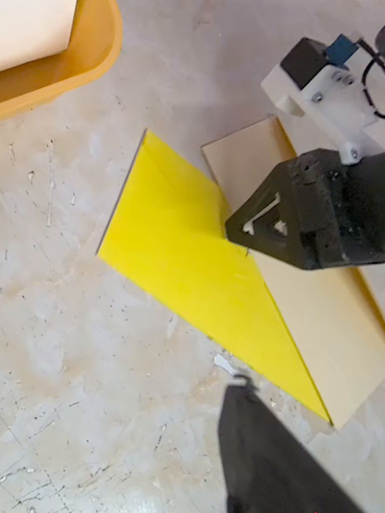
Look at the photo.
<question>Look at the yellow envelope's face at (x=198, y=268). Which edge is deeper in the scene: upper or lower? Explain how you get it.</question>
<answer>Normal (right, down, forward): (0.64, -0.19, -0.74)
Result: Upper</answer>
